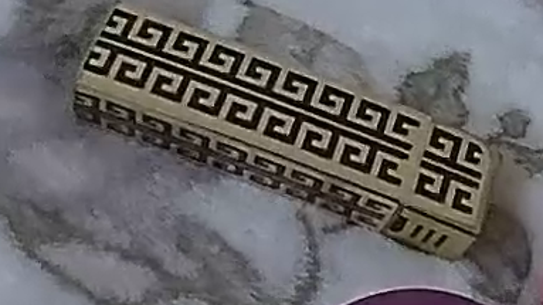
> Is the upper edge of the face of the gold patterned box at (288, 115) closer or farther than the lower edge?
Farther.
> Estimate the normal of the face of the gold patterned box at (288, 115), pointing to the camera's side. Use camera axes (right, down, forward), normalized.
x=0.12, y=-0.42, z=-0.90
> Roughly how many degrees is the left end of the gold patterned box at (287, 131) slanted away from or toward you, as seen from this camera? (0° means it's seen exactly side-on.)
Away from me by 2 deg.
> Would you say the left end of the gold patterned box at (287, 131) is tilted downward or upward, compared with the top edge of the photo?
Upward.
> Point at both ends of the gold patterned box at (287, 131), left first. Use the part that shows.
(85, 51) and (487, 215)
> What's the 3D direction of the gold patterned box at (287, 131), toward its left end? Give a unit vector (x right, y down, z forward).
x=-0.92, y=-0.38, z=0.05
